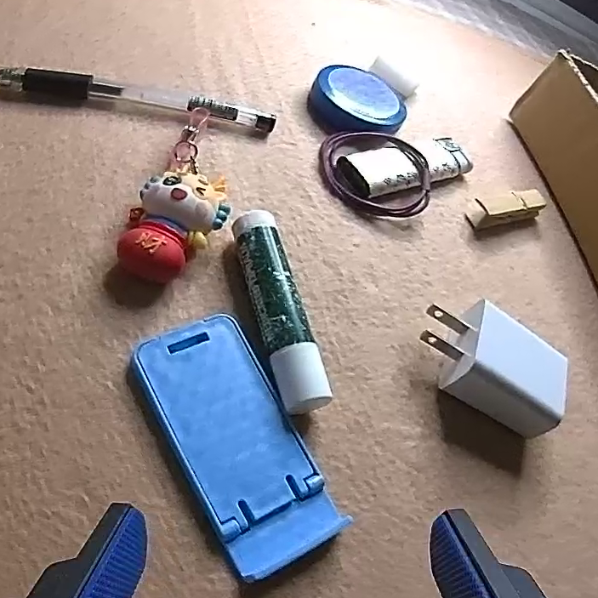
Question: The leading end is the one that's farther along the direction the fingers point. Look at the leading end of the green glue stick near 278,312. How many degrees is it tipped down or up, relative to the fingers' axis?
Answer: 57 degrees up.

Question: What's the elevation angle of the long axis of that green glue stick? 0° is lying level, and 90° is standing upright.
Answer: 1 degree.

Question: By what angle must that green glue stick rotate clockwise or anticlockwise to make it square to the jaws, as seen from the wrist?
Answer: Turn it 19 degrees clockwise.

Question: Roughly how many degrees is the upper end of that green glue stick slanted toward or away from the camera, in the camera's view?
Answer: 24 degrees away from the camera.

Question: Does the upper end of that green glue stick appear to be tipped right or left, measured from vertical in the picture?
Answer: Left.

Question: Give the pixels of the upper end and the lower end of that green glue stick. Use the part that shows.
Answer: 247,211 and 310,413

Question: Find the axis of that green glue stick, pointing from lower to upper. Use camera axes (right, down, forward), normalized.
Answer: x=-0.29, y=-0.87, z=0.40

